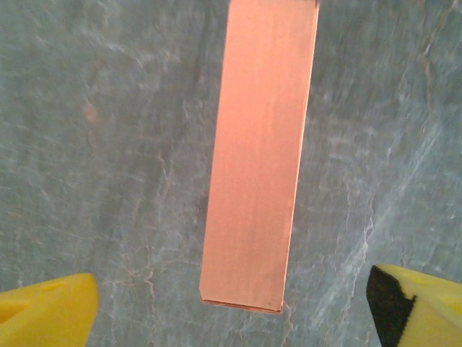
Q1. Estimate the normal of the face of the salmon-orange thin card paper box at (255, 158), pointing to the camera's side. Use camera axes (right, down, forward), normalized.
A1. [-0.10, 0.00, -0.99]

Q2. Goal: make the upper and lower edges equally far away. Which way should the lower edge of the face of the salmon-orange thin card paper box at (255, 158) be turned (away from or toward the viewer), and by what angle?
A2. turn it 3 deg away from the viewer

